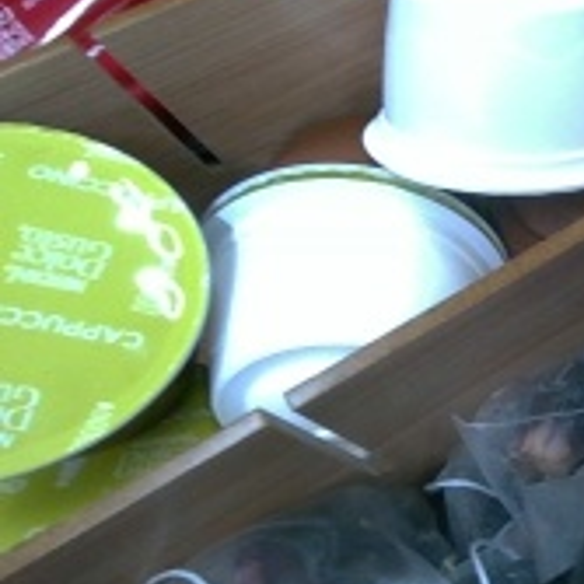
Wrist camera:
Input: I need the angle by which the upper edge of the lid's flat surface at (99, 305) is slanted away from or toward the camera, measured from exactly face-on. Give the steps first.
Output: Normal (right, down, forward): x=-0.10, y=-0.34, z=-0.93
Result: 20 degrees away.
